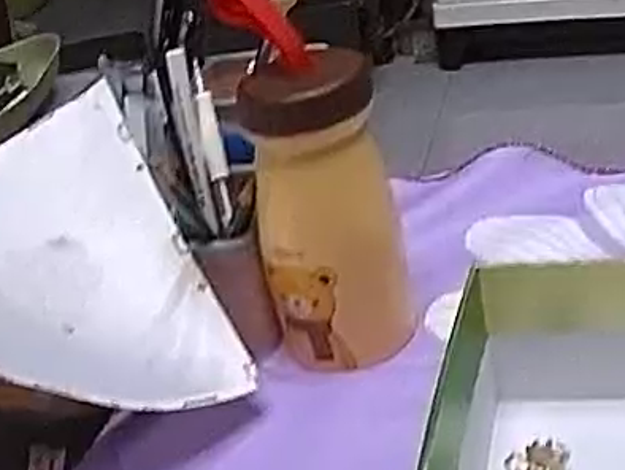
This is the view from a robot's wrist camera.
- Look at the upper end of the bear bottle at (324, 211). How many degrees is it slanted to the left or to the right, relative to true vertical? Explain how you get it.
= Ends: upper (297, 52); lower (359, 368)
Axis, lower to upper (right, down, forward): (-0.21, -0.89, -0.40)
Up: (-0.21, -0.85, -0.48)
Result: 0 degrees.
